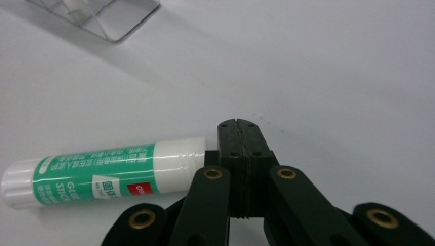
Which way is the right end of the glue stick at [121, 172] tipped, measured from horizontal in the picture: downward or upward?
upward
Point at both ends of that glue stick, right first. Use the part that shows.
[207, 160] and [1, 190]
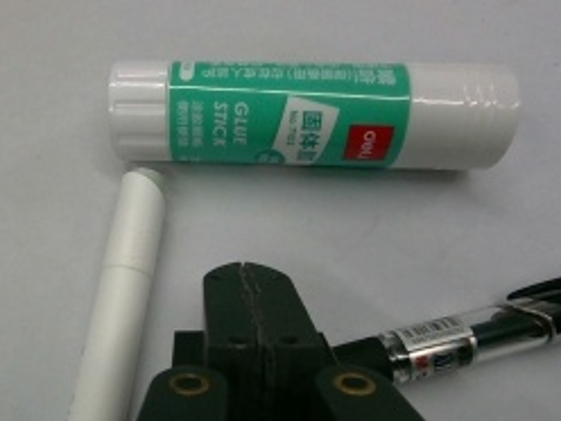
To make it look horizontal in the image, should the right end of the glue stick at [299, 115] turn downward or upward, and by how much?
turn it upward by 2°
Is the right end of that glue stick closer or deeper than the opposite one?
deeper
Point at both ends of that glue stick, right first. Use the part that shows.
[516, 121] and [109, 111]
